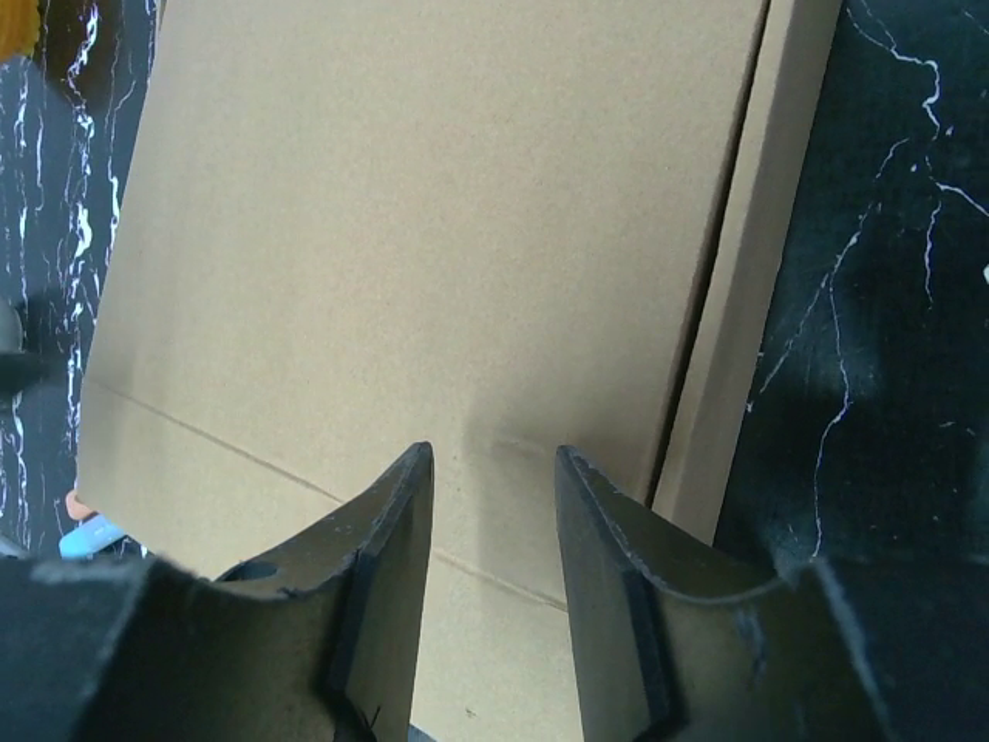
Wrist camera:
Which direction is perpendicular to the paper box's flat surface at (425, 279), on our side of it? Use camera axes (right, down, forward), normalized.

x=-0.52, y=-0.03, z=-0.85

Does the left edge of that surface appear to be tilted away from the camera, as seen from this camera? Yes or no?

yes

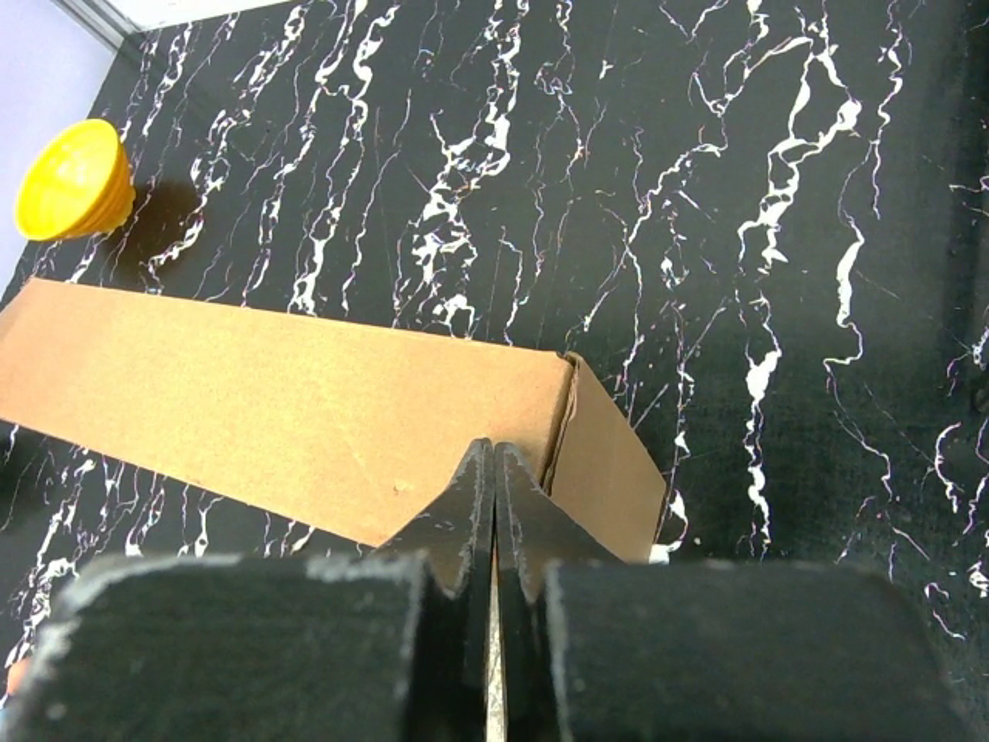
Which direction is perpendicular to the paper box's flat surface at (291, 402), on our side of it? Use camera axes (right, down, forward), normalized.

x=-0.33, y=-0.42, z=-0.84

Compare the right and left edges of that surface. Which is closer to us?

the right edge

